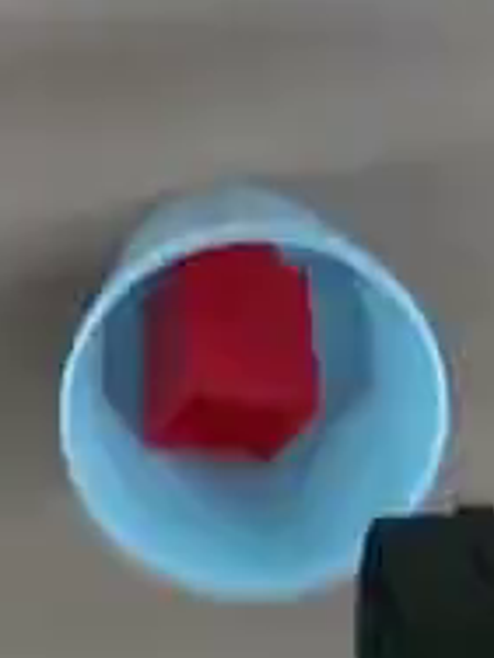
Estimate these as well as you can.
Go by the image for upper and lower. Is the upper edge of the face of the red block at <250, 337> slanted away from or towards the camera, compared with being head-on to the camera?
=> away from the camera
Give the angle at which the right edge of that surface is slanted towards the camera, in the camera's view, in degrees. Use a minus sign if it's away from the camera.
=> -18
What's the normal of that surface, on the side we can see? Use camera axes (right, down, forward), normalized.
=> [0.28, -0.33, -0.90]
